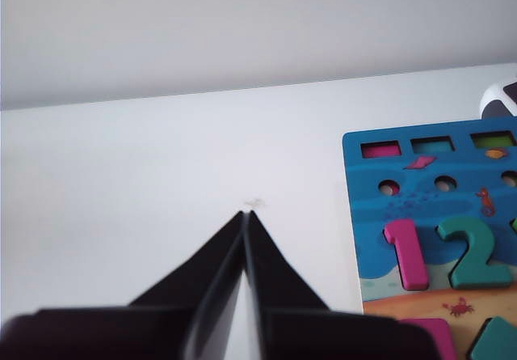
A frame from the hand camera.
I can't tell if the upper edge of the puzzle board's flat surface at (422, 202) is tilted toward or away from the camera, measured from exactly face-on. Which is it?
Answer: Away from the camera
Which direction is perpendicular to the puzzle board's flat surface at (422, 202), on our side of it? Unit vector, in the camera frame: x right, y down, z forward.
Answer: x=-0.21, y=-0.60, z=-0.77
